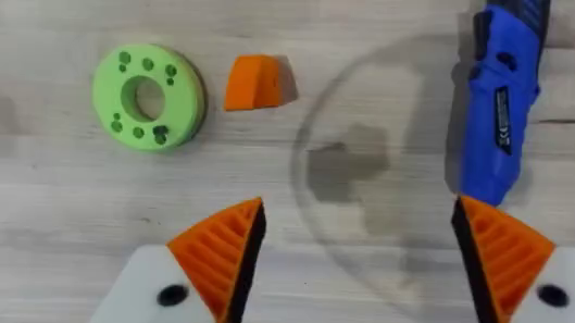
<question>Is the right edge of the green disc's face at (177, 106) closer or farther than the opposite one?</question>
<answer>Closer</answer>
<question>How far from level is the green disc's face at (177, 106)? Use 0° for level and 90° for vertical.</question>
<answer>0°</answer>
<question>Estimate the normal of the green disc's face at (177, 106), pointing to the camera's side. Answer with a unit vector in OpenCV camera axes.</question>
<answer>(-0.21, 0.16, -0.96)</answer>
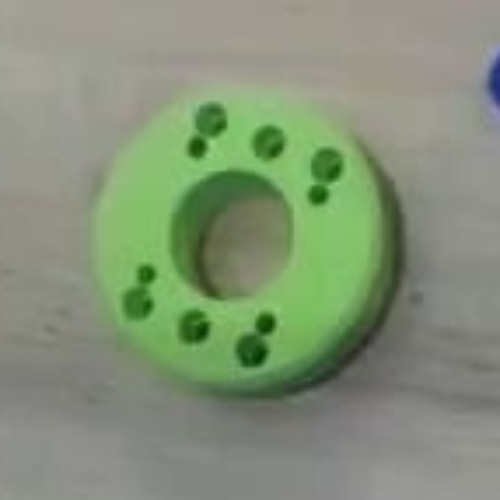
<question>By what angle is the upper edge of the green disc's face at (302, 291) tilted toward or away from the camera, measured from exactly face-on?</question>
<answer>15° away</answer>
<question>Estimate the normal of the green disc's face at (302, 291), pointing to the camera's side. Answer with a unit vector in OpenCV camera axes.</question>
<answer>(-0.36, -0.28, -0.89)</answer>
